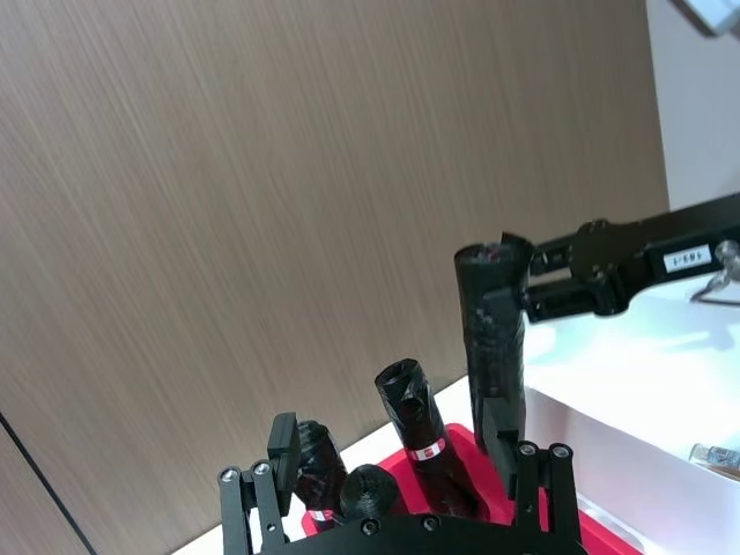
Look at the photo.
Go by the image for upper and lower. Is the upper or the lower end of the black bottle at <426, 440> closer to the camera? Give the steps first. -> Ends: upper <393, 364>; lower <464, 527>
Axis, lower to upper (right, down, forward): [-0.39, -0.91, -0.15]
Result: the upper end
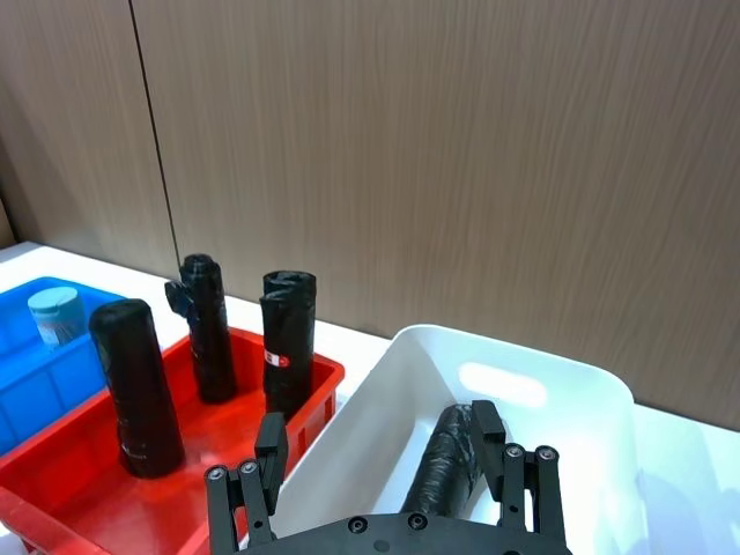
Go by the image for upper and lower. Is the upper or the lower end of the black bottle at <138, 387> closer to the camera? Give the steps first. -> Ends: upper <119, 300>; lower <157, 476>
Axis, lower to upper (right, down, forward): [0.04, -0.91, -0.41]
Result: the upper end
